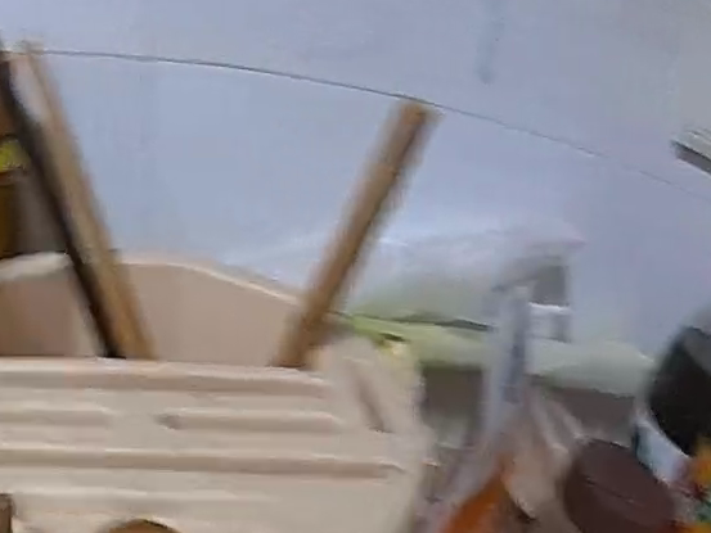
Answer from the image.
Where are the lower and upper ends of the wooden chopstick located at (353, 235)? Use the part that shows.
(282, 368) and (420, 102)
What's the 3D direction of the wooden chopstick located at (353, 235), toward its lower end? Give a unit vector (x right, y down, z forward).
(-0.46, 0.80, 0.38)
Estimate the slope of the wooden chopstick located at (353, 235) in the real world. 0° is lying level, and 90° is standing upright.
76°
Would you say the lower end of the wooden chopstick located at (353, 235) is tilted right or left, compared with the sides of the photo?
Left
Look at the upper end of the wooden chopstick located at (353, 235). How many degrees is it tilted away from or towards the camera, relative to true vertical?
Away from the camera by 2°
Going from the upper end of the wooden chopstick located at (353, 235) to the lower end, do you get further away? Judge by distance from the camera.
Yes
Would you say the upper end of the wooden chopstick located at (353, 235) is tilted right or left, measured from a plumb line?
Right
